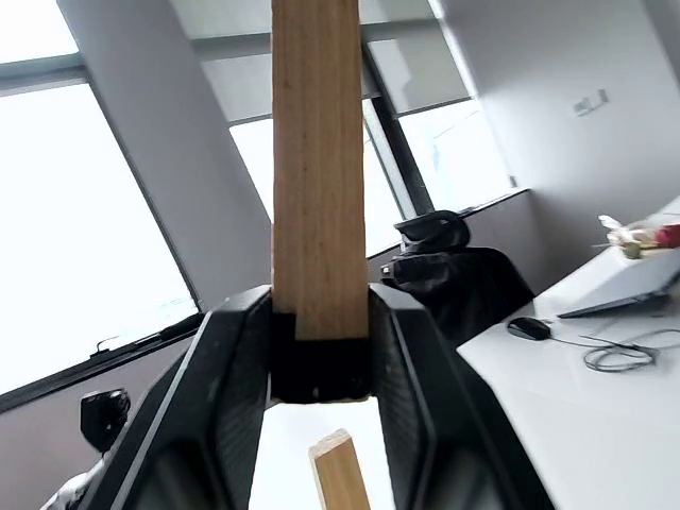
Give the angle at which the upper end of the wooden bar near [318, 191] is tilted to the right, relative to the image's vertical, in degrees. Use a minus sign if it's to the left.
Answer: 0
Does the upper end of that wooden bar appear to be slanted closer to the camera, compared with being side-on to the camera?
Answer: No
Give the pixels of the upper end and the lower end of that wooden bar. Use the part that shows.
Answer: [318, 0] and [318, 338]
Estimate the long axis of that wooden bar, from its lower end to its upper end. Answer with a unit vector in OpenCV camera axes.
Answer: [-0.01, -0.99, 0.17]
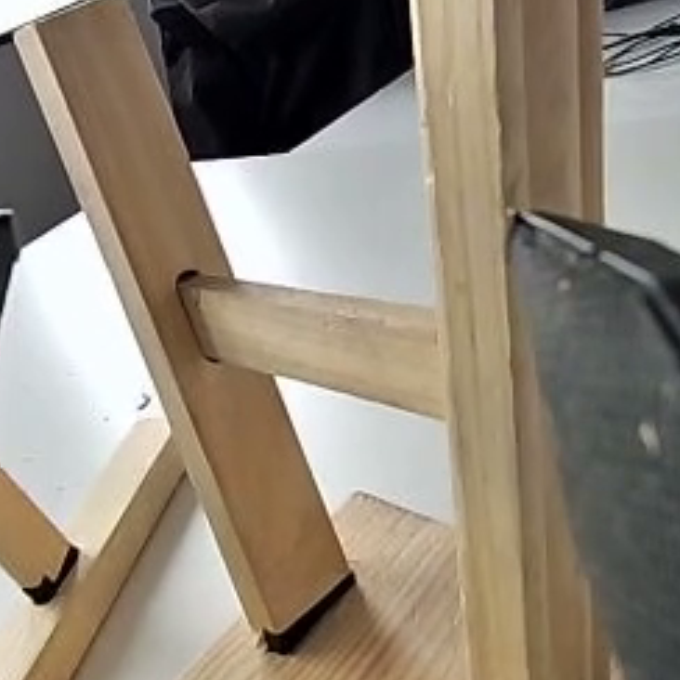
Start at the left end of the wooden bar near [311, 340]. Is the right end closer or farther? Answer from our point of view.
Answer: Closer
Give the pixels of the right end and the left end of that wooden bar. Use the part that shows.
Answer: [453, 372] and [173, 308]
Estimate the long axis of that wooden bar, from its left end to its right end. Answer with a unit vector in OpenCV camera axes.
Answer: [0.70, 0.15, -0.70]
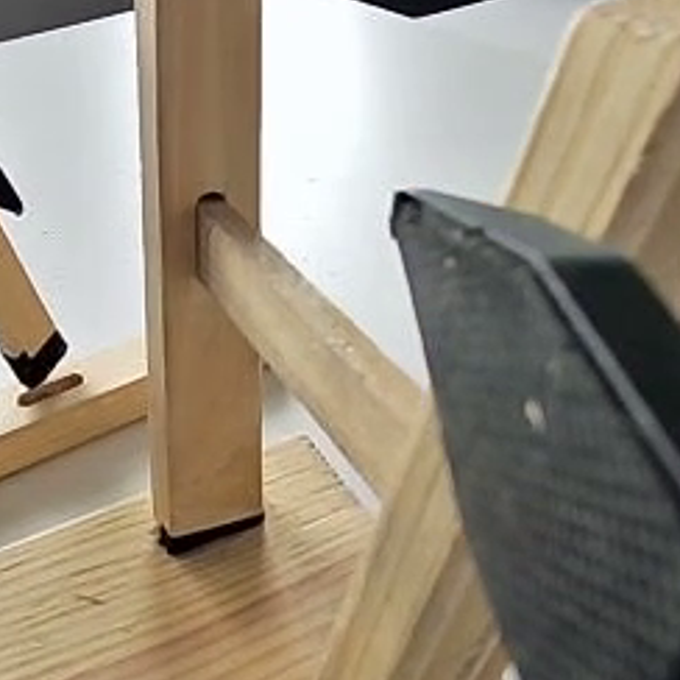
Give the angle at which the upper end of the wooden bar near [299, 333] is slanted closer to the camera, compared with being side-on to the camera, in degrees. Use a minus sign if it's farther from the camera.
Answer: -44
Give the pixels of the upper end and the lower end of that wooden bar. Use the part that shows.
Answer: [191, 213] and [419, 465]
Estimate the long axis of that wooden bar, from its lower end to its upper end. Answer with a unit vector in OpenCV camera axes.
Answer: [-0.53, -0.55, 0.65]
